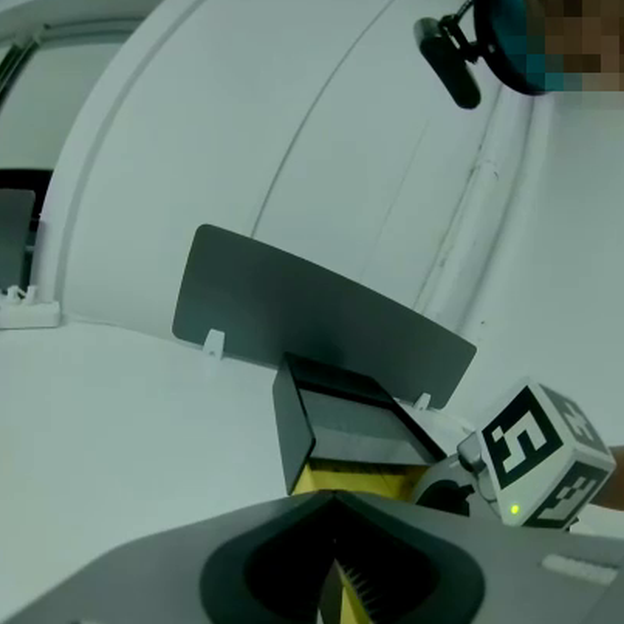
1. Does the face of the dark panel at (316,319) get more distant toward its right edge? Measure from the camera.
Yep.
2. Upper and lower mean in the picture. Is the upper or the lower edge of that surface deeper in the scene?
The lower edge.
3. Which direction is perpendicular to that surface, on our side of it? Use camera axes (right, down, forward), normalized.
(0.19, 0.19, -0.96)
